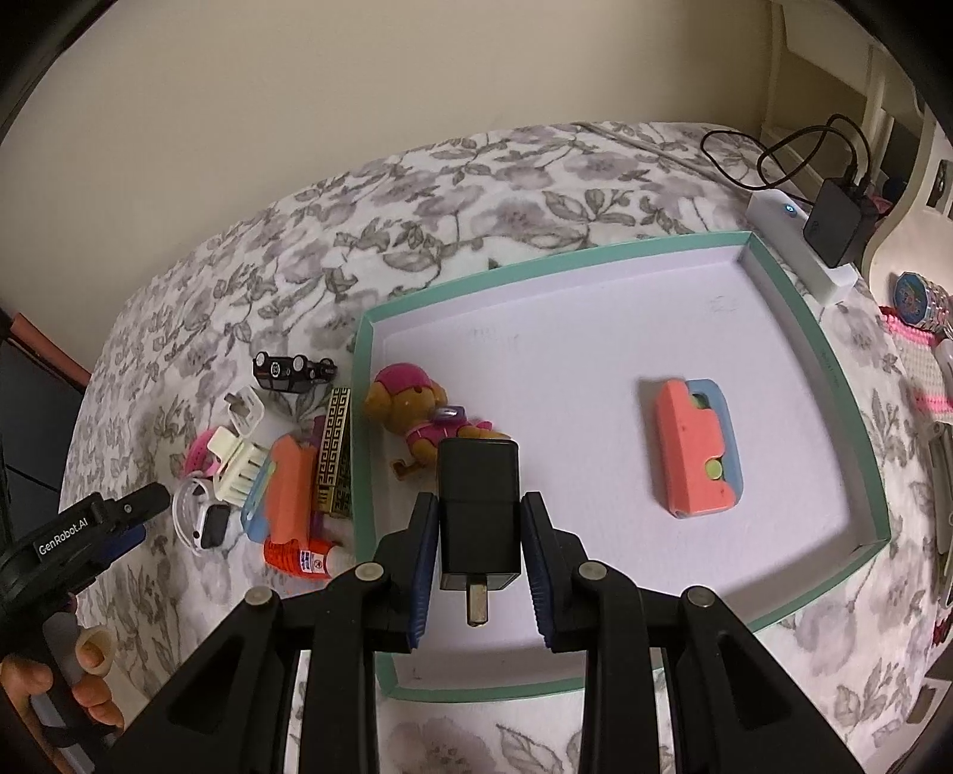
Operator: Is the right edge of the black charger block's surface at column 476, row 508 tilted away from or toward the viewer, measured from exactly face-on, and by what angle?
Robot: Away by 6 deg
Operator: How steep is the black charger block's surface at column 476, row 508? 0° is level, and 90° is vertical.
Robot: 19 deg
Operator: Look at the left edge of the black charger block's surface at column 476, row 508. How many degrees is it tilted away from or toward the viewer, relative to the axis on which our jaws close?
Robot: Toward by 5 deg
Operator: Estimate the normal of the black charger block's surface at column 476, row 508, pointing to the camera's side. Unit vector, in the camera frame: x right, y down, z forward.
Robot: (0.10, -0.45, -0.89)
